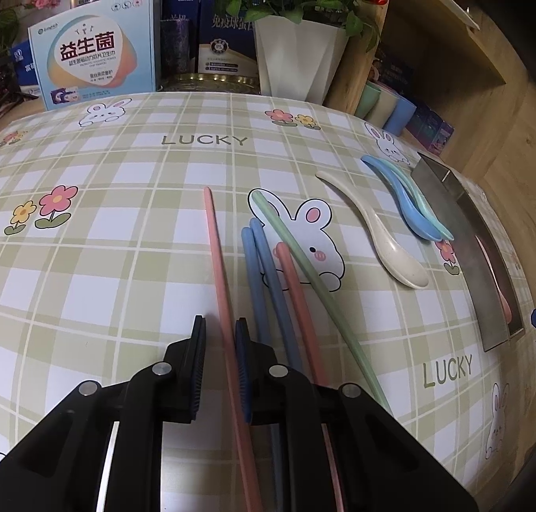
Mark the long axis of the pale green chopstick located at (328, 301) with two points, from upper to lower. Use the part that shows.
(253, 192) and (388, 415)
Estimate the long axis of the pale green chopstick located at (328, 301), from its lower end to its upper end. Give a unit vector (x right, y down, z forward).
x=-0.50, y=-0.79, z=0.37
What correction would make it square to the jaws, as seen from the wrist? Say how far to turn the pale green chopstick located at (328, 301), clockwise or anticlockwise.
turn it clockwise by 33°
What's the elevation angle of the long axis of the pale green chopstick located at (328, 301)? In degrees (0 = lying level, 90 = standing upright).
1°
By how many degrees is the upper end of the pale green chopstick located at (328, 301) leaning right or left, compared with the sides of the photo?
left by 31°
